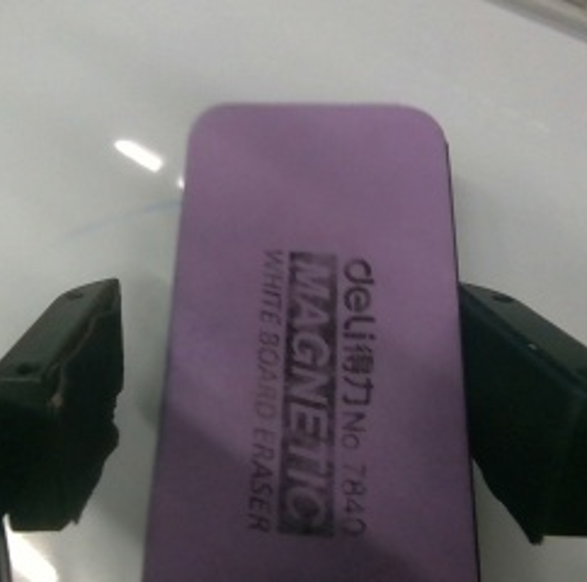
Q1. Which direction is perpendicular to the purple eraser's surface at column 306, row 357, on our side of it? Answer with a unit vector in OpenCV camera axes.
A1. [0.03, -0.30, -0.95]

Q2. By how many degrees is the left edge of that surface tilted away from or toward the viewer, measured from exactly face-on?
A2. 4 degrees toward.

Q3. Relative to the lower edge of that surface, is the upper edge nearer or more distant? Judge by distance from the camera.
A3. More distant.

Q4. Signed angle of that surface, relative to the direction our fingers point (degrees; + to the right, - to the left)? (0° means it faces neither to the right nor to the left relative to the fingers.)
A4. -6

